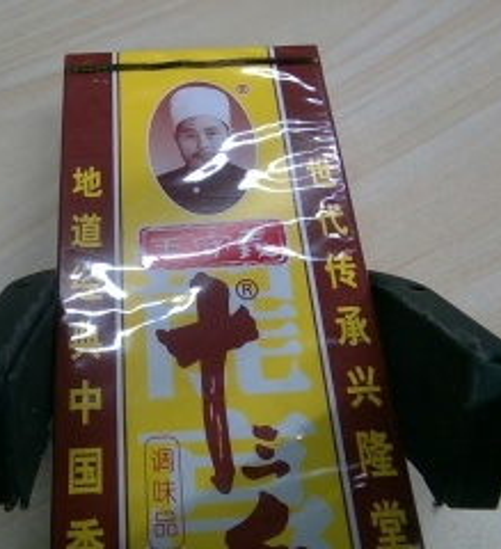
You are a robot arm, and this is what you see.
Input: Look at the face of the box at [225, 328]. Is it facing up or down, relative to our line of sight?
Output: up
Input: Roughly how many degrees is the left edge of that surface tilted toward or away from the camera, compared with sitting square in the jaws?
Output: 0 degrees
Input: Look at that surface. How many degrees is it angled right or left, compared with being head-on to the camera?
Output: 7 degrees right
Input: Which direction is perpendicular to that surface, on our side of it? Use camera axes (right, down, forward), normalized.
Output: (0.16, -0.33, -0.93)
